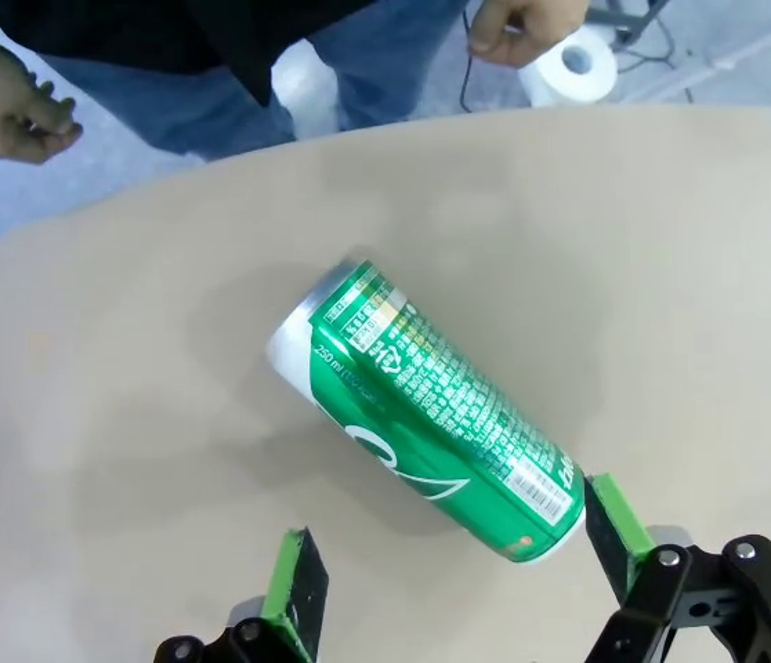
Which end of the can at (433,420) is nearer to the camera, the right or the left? left
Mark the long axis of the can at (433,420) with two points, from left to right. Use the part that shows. (301,300) and (568,537)
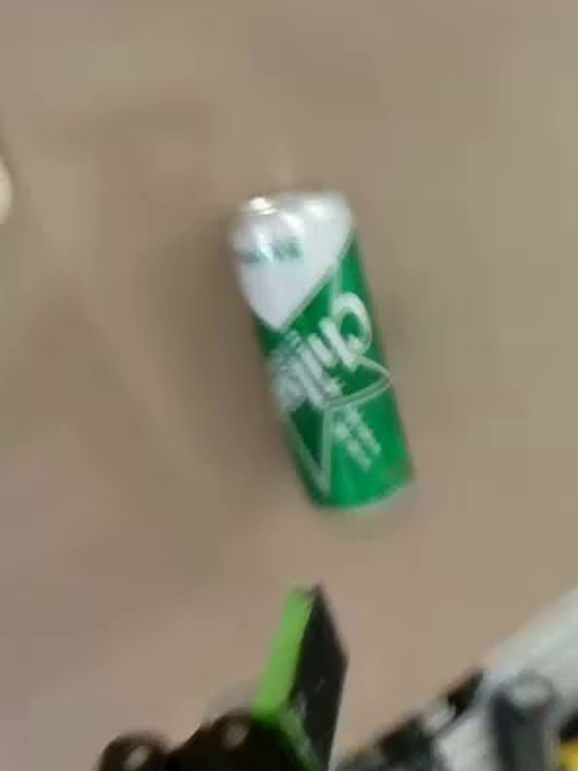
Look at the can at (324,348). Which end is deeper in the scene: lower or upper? lower
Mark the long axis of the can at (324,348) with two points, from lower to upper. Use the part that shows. (369,505) and (285,190)
